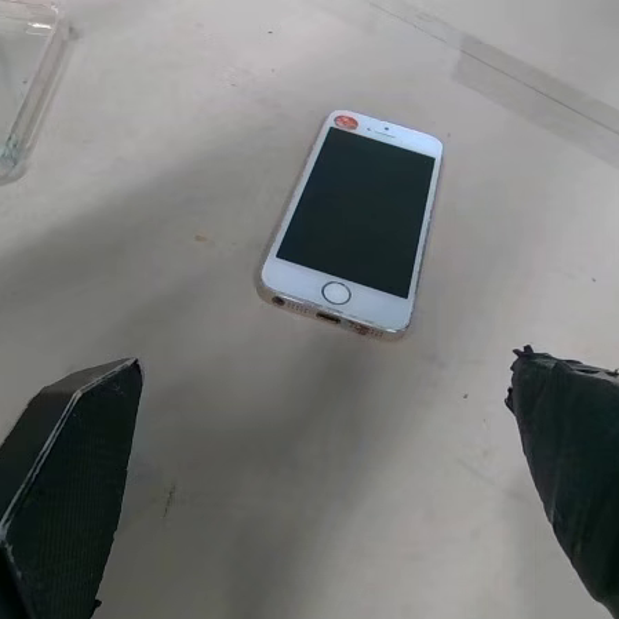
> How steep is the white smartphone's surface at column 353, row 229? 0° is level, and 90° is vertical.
1°
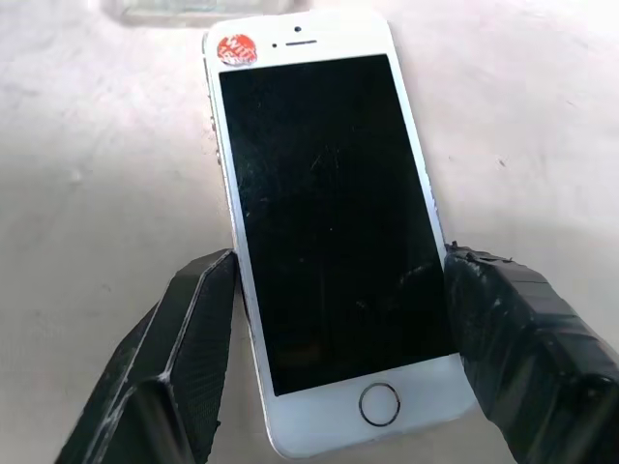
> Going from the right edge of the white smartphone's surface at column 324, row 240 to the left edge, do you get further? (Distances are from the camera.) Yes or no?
No
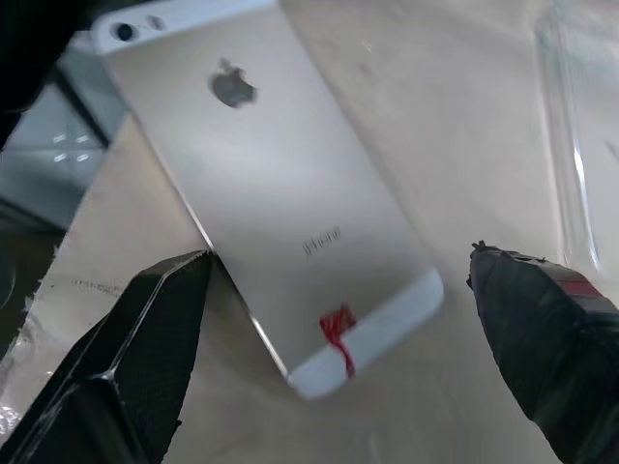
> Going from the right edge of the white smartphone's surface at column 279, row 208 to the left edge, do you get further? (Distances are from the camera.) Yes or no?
No
